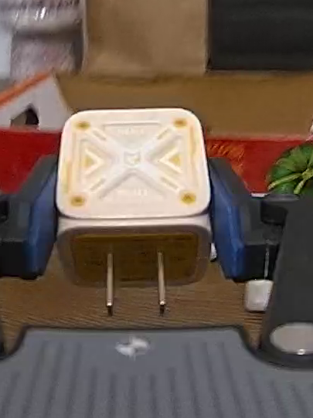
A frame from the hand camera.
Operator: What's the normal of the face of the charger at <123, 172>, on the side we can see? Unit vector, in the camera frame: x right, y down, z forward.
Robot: [0.00, -0.60, -0.80]
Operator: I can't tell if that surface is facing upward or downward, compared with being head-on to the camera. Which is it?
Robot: Up
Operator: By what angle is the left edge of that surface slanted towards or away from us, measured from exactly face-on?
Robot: Away by 3°
